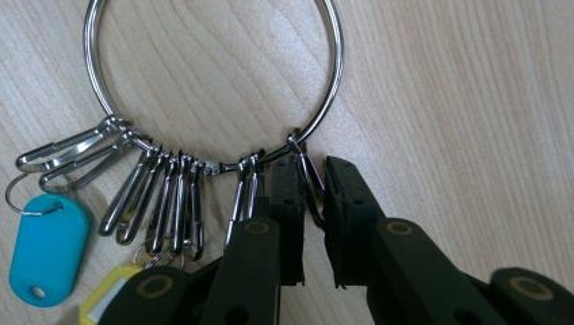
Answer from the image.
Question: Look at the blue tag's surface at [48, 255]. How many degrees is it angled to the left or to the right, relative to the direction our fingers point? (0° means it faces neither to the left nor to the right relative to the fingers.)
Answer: Right by 3°.

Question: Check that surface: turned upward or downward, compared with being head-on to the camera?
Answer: Down.

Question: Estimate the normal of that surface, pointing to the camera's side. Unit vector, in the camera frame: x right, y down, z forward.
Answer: x=0.06, y=0.17, z=-0.98

